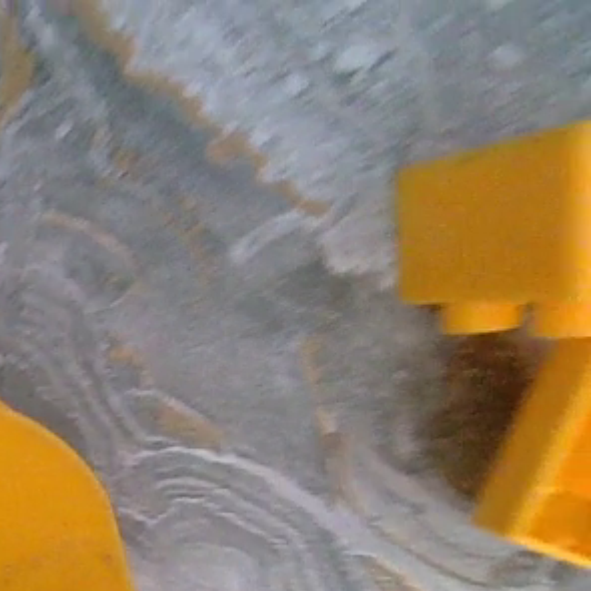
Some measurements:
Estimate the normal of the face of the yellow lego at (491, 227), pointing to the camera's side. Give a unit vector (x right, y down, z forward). x=-0.86, y=0.10, z=-0.50
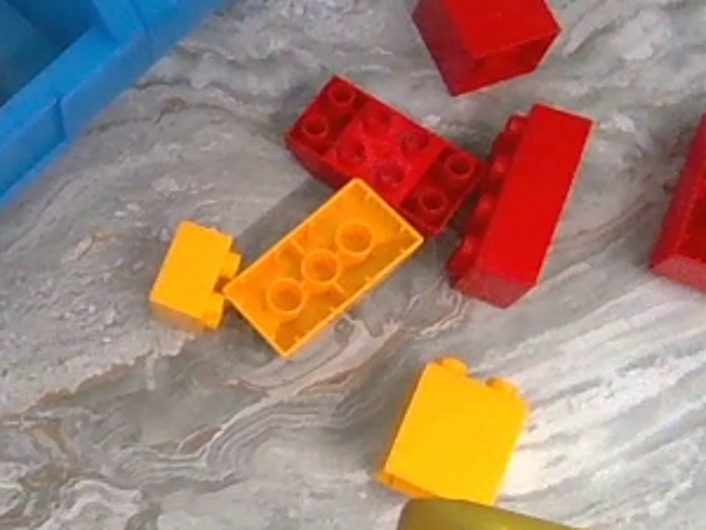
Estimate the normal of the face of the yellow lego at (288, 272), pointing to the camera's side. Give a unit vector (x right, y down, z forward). x=0.28, y=-0.21, z=-0.94
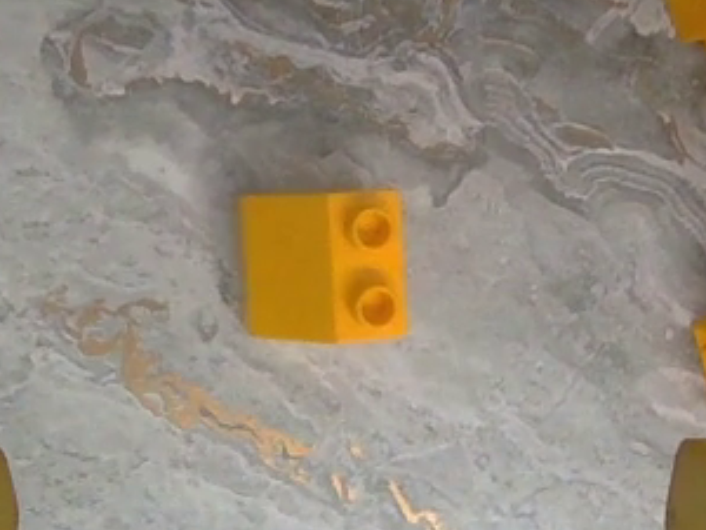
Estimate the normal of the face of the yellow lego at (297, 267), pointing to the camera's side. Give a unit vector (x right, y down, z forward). x=-0.69, y=0.17, z=-0.71
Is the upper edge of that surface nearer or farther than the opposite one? Nearer.
